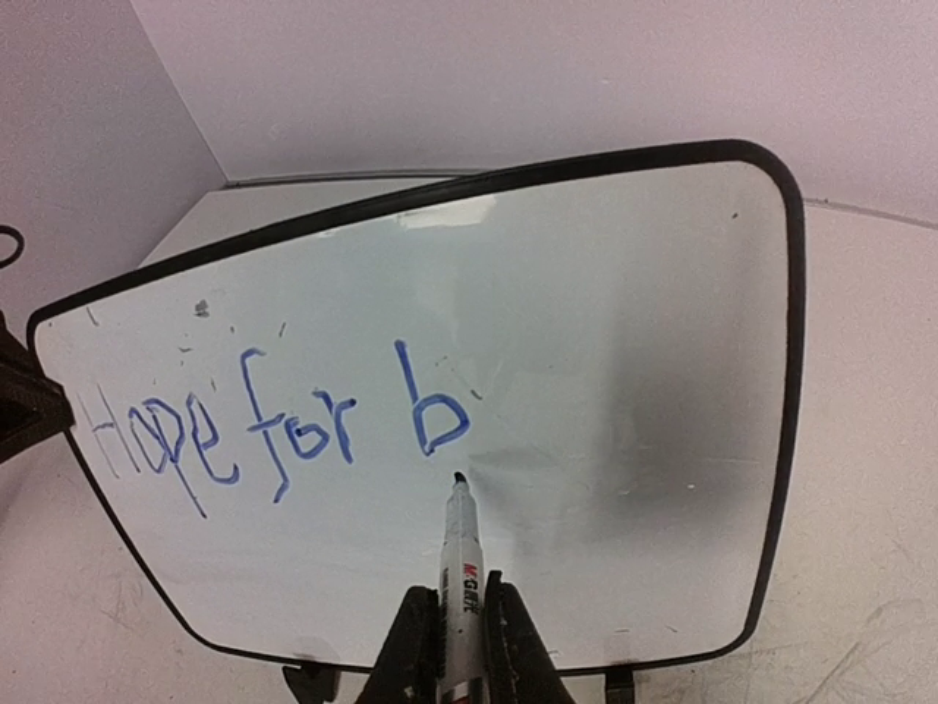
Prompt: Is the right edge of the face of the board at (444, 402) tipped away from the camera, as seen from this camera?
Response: No

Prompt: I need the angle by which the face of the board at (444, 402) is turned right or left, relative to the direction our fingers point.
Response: 9 degrees left

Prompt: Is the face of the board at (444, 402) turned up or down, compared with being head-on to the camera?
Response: Down

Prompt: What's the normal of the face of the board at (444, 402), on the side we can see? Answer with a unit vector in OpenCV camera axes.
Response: [-0.13, 0.38, -0.92]

